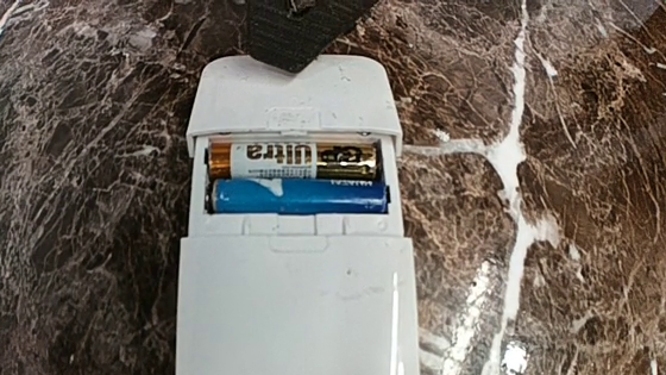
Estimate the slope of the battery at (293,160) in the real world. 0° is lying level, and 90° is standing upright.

1 degree

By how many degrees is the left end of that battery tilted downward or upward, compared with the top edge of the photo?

down by 1 degree

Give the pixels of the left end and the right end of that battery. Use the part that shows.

(208,164) and (378,161)

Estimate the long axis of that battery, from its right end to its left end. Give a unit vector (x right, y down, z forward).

x=-0.99, y=0.01, z=-0.11

